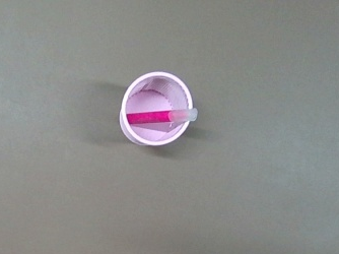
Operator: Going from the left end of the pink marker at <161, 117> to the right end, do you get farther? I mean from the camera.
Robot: No.
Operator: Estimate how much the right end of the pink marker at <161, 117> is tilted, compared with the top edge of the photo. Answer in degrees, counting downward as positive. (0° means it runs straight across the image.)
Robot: -3
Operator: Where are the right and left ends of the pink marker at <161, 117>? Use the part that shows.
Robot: <197, 115> and <127, 118>
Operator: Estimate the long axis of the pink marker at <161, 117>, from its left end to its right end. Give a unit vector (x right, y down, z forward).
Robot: x=0.75, y=0.01, z=-0.66
